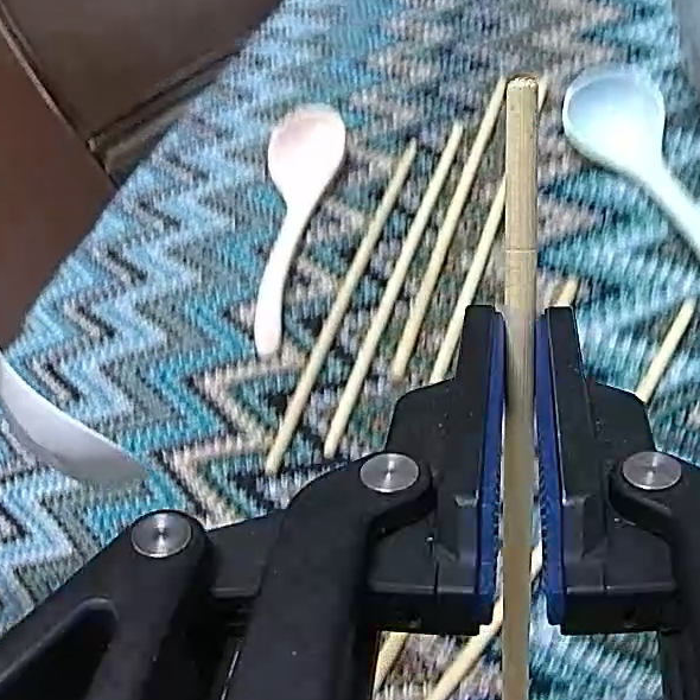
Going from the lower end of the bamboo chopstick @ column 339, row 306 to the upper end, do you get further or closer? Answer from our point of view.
further
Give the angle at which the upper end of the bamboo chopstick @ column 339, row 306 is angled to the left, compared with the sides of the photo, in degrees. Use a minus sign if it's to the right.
-24
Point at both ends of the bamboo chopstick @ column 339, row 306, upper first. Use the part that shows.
column 414, row 141 and column 269, row 471
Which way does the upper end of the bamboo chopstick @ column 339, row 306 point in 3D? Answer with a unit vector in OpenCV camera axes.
x=0.36, y=-0.85, z=0.39
